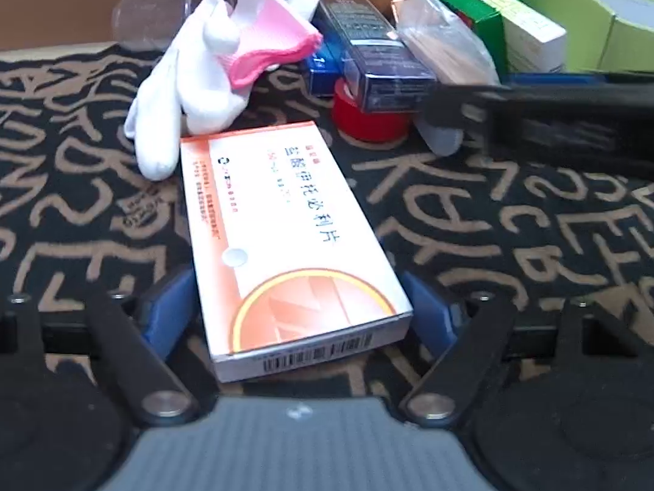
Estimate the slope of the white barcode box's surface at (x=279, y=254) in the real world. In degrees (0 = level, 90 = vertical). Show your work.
Normal (right, down, forward): (0.05, -0.62, -0.78)
Up: (0.10, -0.65, -0.76)
Result: 4°
